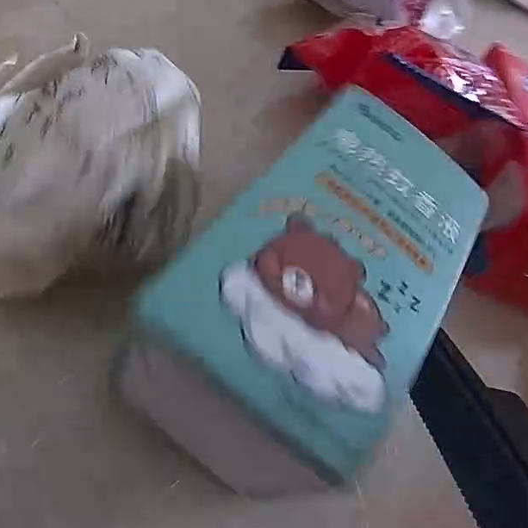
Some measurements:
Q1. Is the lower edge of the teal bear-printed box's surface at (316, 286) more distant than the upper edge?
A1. nope

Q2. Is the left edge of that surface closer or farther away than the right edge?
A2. closer

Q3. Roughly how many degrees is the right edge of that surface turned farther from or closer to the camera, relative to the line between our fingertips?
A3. farther by 12°

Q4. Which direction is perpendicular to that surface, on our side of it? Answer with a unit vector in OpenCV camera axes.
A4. (0.34, -0.45, -0.83)

